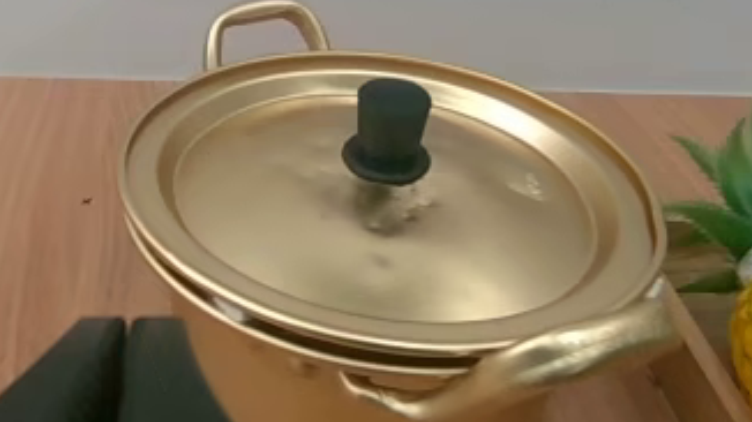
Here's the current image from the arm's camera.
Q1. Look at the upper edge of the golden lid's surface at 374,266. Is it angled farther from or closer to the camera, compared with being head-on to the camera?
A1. farther from the camera

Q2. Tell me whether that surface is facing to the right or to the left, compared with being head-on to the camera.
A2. to the right

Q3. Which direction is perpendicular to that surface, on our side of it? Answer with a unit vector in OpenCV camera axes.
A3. [0.12, -0.83, -0.54]

